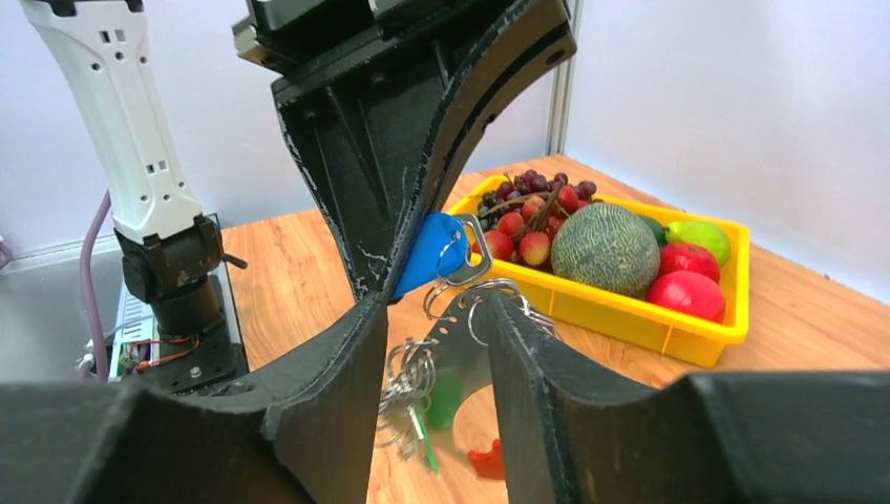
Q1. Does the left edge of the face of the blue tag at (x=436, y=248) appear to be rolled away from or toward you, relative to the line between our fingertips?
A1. away

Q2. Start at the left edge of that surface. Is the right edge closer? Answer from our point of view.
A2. yep

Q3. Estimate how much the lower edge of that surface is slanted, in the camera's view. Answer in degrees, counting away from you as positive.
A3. 4

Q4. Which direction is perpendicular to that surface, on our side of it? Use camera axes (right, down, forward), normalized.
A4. x=-0.33, y=0.07, z=-0.94

